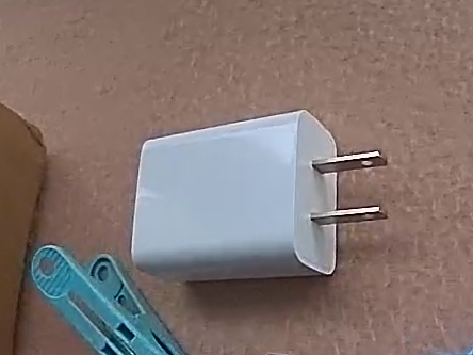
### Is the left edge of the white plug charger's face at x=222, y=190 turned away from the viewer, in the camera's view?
yes

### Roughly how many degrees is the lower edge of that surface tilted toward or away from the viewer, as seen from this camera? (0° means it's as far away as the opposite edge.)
19° toward

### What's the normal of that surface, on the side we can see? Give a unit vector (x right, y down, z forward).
(-0.50, -0.30, -0.81)

